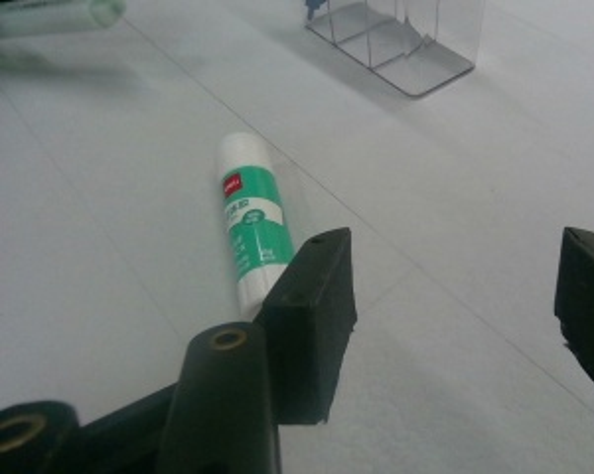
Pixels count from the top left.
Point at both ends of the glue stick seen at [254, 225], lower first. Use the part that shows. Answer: [267, 315] and [240, 133]
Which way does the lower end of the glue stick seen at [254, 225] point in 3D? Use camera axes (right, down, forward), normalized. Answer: [0.16, 0.76, -0.63]
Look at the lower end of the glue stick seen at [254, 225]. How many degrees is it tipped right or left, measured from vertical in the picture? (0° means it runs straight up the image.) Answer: 9° right
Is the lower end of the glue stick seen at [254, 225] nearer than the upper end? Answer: yes
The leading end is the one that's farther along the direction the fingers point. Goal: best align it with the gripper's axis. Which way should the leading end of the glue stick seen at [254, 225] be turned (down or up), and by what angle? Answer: turn it 36° down
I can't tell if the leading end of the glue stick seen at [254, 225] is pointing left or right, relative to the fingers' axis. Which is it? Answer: left
